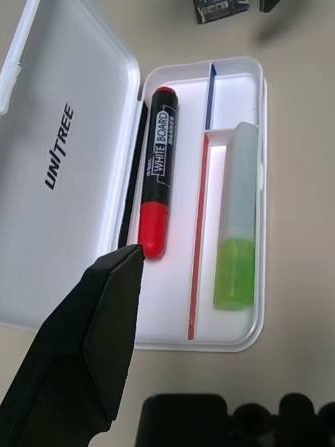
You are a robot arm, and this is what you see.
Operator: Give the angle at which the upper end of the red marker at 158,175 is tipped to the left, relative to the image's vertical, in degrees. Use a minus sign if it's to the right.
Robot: -5
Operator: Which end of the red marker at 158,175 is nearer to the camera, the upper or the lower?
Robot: Lower
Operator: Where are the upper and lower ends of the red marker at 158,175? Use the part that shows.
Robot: 166,87 and 151,259
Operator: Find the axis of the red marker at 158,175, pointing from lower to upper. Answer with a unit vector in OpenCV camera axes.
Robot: x=0.07, y=-0.91, z=0.41
